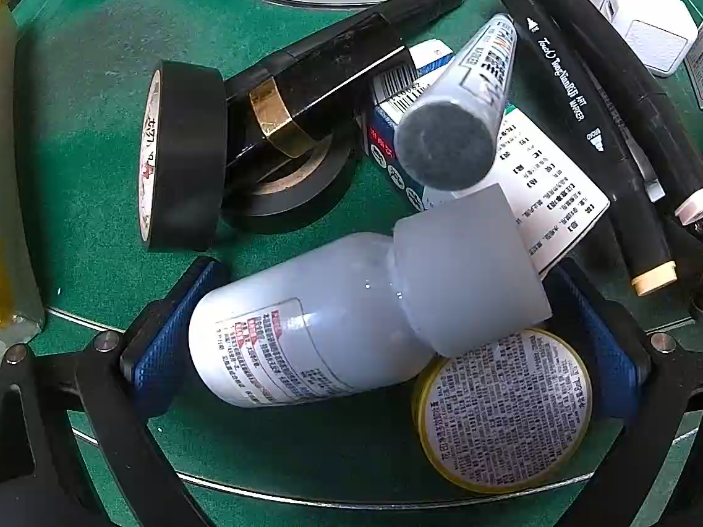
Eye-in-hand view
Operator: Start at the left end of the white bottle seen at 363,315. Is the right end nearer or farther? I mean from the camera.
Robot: nearer
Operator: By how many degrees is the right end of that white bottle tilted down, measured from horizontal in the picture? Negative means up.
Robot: -19
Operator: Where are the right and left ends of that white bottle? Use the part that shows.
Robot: 527,246 and 193,363
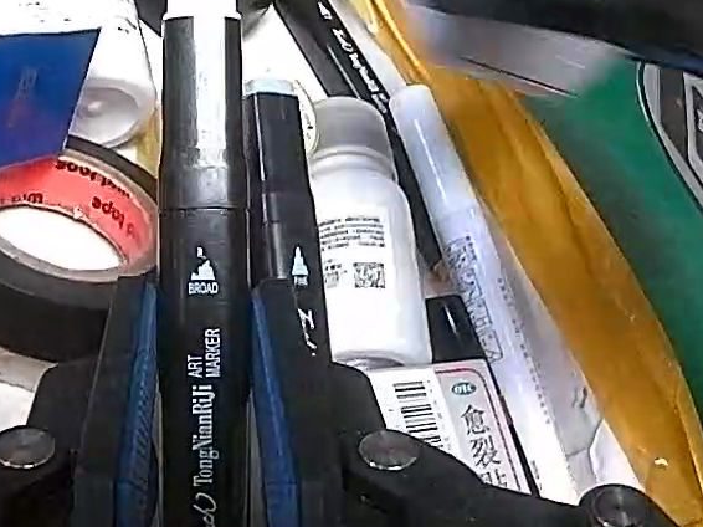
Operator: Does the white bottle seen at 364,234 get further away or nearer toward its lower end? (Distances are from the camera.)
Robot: nearer
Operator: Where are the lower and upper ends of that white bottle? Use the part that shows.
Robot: 383,372 and 342,96
